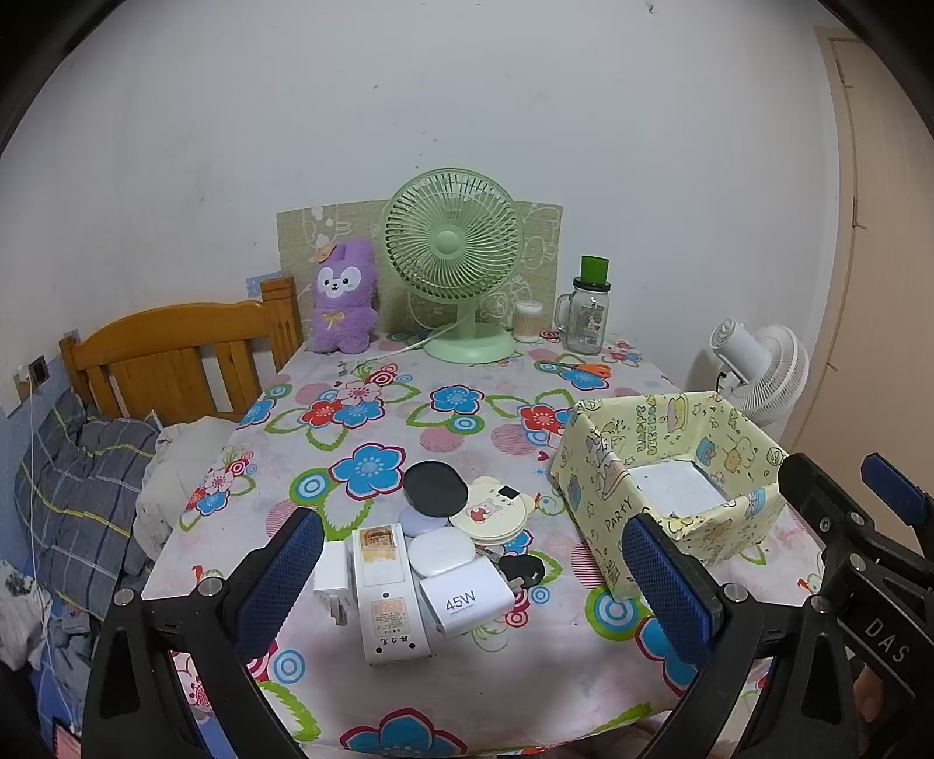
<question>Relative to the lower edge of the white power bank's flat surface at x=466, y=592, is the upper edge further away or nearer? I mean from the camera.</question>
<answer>Further away.</answer>
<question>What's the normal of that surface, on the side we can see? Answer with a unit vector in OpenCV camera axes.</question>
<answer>[0.00, -0.89, -0.45]</answer>
